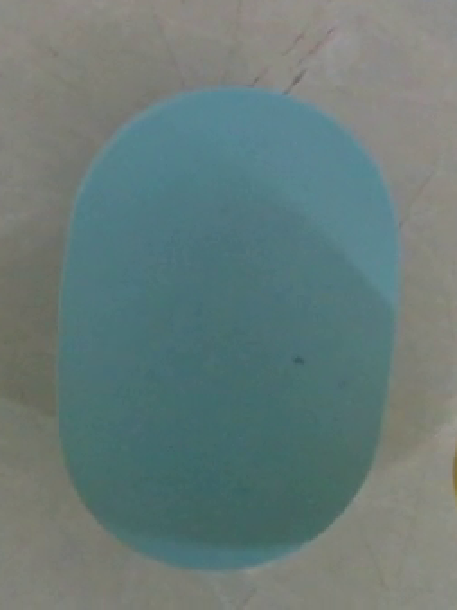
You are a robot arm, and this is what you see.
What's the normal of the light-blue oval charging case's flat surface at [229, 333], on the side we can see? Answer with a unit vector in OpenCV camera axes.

[0.07, 0.26, -0.96]

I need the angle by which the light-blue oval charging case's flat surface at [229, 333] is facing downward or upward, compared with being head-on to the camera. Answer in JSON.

{"direction": "down", "degrees": 17}

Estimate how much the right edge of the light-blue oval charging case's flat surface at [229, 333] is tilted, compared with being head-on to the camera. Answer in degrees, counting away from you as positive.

4

